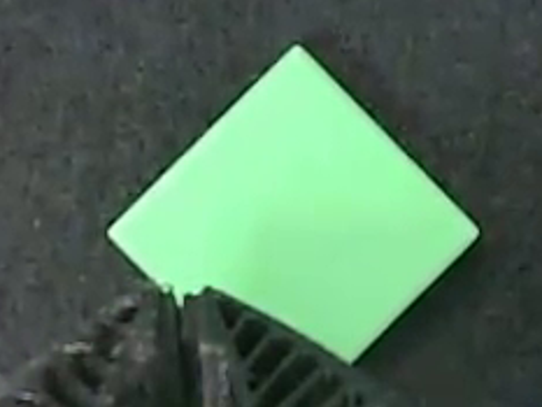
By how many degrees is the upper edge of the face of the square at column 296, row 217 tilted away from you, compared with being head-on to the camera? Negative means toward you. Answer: -4
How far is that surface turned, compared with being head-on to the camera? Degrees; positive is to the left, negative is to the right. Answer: -4
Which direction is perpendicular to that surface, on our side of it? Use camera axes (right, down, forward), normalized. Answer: [0.05, 0.05, -1.00]
